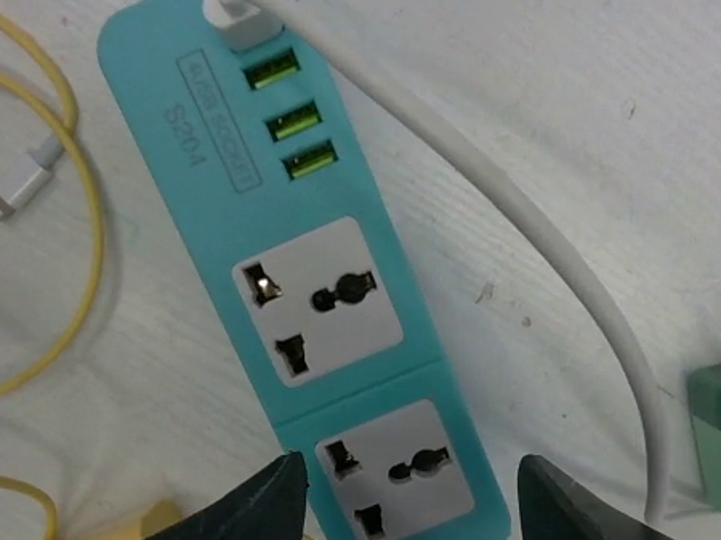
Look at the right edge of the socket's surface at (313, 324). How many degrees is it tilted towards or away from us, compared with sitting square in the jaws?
2° away from us
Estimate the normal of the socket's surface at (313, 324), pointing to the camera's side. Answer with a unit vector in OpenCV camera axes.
(-0.06, 0.03, -1.00)
